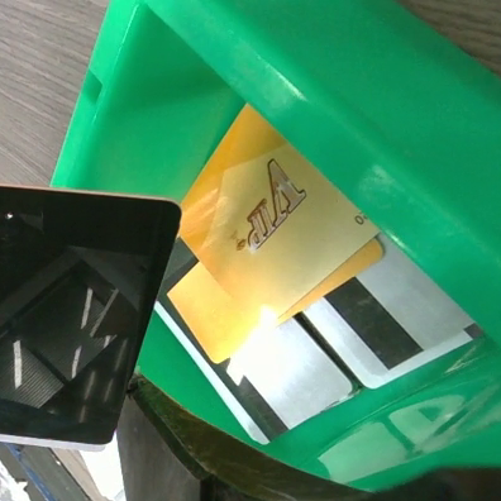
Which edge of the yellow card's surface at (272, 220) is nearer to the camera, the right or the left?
right

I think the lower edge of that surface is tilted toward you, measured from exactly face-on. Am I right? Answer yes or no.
no

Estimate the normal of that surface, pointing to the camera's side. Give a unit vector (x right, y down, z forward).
[-0.62, 0.27, -0.74]

